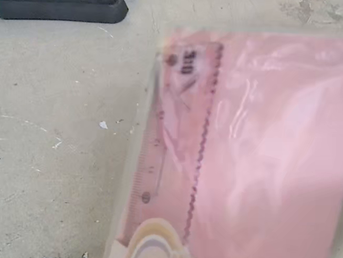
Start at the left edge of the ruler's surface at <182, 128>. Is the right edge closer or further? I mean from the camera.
Closer.
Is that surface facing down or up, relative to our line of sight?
Up.
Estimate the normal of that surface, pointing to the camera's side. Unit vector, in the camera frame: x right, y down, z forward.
[-0.63, -0.25, -0.74]
